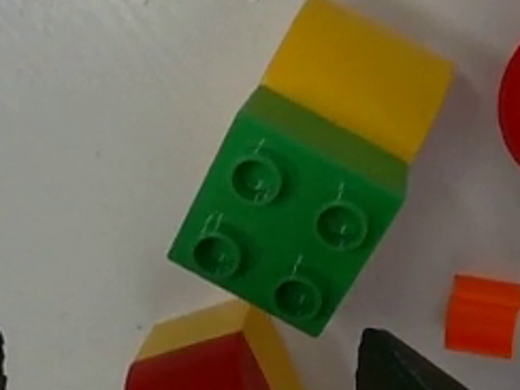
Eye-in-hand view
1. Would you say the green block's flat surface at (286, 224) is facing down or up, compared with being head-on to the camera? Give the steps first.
Normal (right, down, forward): [-0.17, 0.31, -0.94]
Result: down
